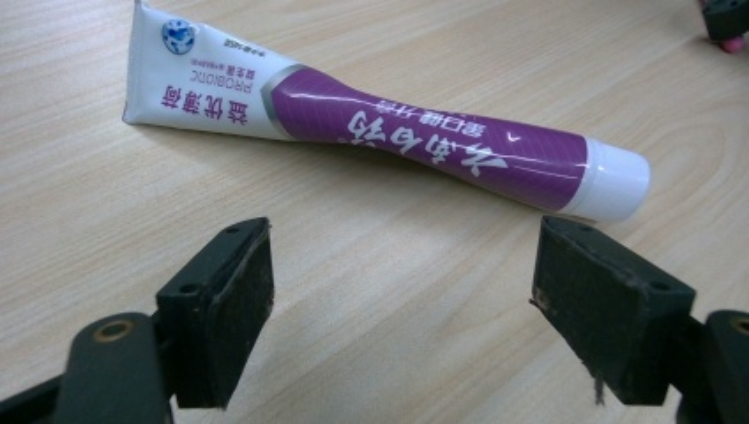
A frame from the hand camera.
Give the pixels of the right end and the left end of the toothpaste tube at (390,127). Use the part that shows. (644,195) and (129,60)
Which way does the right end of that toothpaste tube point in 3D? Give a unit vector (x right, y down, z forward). (0.96, 0.27, -0.08)
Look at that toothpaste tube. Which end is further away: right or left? Left.
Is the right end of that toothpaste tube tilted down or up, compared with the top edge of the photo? Down.
